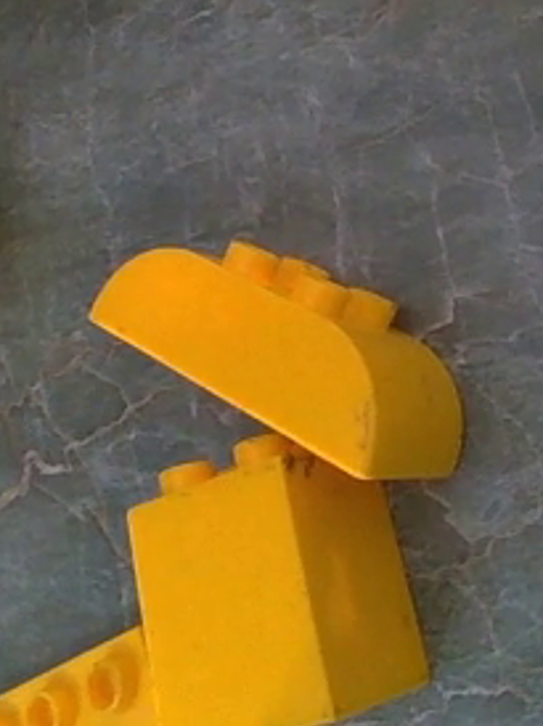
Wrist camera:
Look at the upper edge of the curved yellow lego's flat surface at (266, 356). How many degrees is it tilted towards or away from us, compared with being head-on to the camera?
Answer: 8° away from us
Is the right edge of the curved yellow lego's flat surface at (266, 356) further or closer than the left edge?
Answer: closer
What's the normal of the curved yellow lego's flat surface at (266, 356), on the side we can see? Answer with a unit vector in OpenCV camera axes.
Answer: x=-0.57, y=-0.10, z=-0.82
